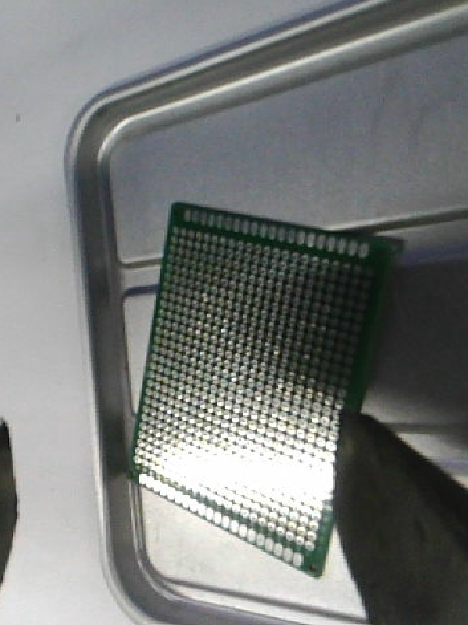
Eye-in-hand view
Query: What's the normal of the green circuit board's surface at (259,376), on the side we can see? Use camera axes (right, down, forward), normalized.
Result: [-0.51, 0.06, -0.86]
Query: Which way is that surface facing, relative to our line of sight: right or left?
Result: Left
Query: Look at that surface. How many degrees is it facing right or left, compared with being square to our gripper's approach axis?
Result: Left by 38 deg
